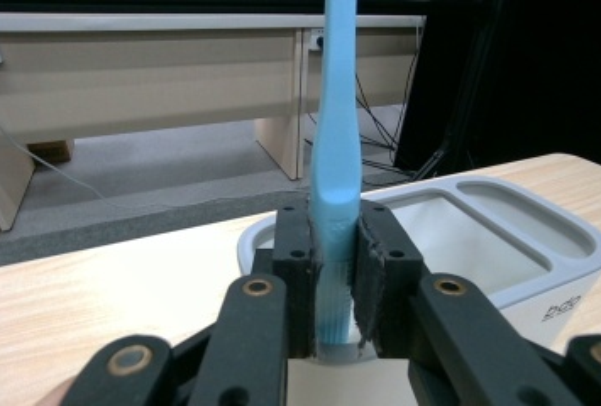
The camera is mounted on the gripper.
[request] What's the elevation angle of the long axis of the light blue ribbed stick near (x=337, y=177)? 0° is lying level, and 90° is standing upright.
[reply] 72 degrees.
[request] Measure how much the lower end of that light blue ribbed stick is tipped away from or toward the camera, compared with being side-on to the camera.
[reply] 11 degrees away from the camera.
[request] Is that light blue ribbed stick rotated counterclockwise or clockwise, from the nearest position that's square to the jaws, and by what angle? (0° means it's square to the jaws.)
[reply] 0 degrees.
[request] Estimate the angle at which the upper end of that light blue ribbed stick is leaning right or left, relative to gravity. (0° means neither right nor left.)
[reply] 3 degrees left.
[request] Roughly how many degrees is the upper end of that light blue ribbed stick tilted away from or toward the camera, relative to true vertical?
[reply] 18 degrees away from the camera.
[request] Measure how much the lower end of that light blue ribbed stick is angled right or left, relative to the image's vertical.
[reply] 2 degrees left.
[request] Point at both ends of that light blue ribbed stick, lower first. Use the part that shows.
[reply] (x=332, y=343) and (x=342, y=0)
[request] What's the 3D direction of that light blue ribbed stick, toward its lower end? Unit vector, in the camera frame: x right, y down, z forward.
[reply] (-0.01, 0.97, 0.22)
